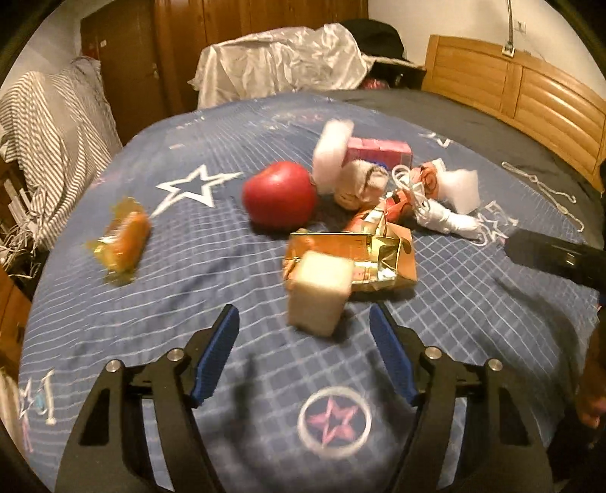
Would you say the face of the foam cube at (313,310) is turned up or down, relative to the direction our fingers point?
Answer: Down
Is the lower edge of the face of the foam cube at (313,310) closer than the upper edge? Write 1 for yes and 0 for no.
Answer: 0
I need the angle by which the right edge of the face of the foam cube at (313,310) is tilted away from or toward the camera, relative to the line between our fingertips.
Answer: Toward by 20 degrees
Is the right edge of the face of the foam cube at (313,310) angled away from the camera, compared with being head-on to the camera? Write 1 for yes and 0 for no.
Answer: 0
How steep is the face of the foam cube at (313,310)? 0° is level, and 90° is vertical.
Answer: 77 degrees
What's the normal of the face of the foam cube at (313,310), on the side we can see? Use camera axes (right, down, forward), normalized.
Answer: (-0.35, 0.46, -0.82)
